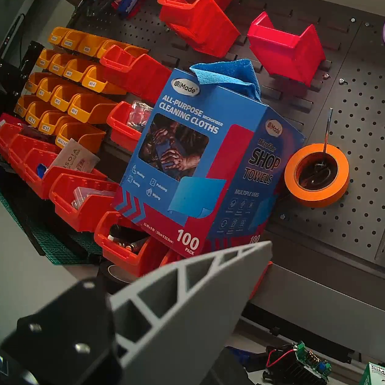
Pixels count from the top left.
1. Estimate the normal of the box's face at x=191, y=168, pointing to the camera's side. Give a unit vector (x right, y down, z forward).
(-0.59, -0.08, -0.81)
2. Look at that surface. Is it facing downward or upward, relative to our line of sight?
Upward
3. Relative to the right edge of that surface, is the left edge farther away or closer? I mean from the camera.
Farther away
